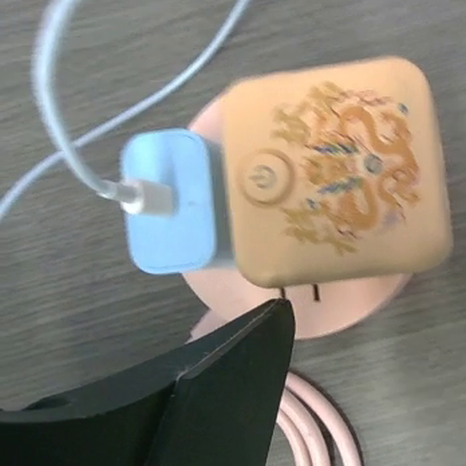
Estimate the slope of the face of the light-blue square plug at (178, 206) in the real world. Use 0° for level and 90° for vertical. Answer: 1 degree
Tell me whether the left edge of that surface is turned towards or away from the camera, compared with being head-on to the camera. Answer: Away
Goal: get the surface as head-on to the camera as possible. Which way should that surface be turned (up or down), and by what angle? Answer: Turn it 4 degrees down
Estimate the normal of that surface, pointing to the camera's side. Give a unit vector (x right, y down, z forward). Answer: [-0.44, -0.02, -0.90]
